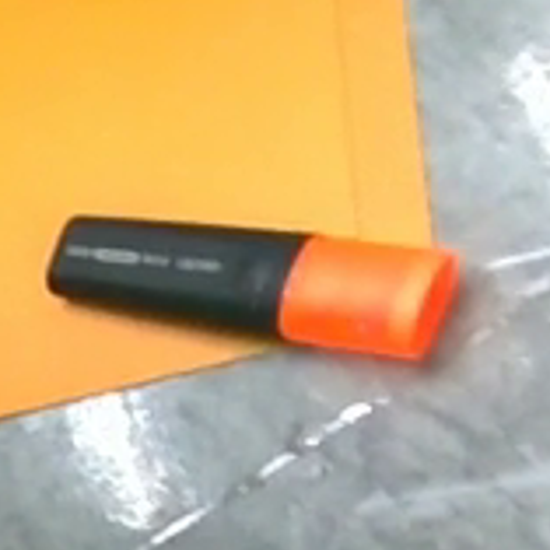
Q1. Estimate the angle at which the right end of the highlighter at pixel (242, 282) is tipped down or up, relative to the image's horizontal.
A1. 8° down.

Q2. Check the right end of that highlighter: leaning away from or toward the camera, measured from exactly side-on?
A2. Toward the camera.

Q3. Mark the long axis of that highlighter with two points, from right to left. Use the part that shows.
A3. (450, 313) and (52, 255)

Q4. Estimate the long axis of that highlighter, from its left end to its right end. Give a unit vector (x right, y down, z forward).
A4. x=0.87, y=0.16, z=-0.46

